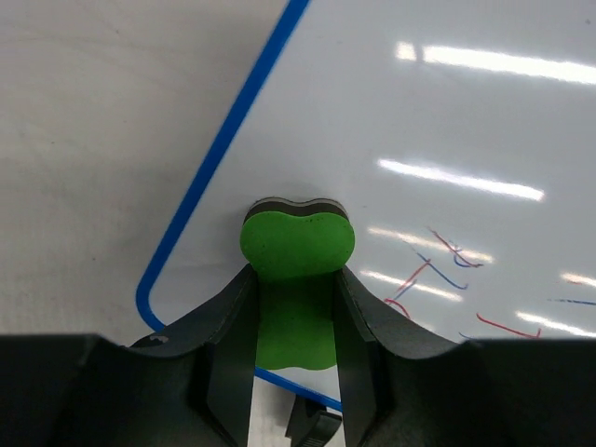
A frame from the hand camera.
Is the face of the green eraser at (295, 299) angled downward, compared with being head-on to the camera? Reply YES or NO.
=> YES
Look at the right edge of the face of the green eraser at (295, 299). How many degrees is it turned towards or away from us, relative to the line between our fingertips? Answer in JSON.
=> {"direction": "away", "degrees": 1}
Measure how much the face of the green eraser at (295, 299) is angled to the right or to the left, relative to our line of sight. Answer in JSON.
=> {"direction": "right", "degrees": 1}
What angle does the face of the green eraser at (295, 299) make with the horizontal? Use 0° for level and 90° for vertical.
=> 35°
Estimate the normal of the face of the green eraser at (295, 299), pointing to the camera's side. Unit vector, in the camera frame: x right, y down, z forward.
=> (0.01, 0.41, -0.91)
